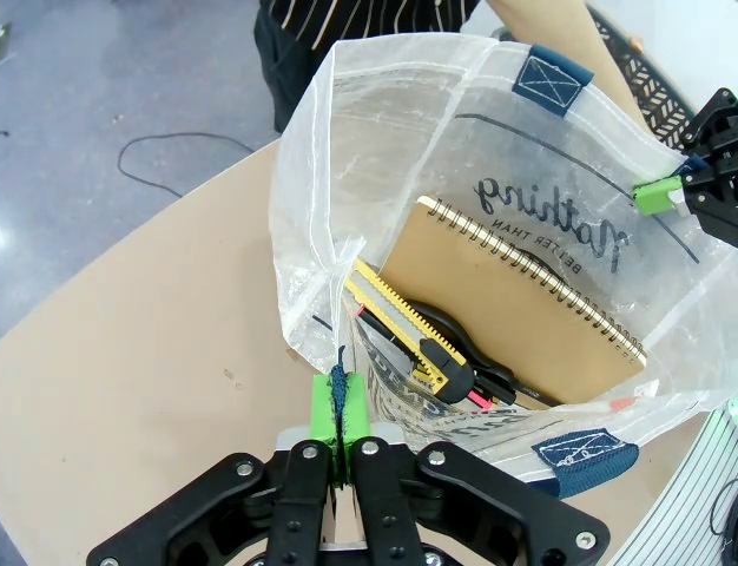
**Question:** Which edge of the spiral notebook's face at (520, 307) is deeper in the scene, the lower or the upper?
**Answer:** lower

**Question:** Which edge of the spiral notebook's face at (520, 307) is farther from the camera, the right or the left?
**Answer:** left

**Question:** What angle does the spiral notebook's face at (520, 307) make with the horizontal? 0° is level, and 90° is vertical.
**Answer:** 68 degrees

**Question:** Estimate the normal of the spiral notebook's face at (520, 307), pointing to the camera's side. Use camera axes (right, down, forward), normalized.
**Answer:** (-0.41, 0.65, -0.64)

